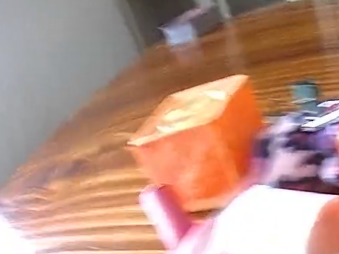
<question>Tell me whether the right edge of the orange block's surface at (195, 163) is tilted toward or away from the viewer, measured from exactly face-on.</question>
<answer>toward</answer>
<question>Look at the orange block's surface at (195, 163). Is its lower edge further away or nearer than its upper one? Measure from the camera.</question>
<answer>further away</answer>
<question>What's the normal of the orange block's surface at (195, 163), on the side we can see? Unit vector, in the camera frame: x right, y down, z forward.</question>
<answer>x=-0.46, y=0.44, z=-0.77</answer>
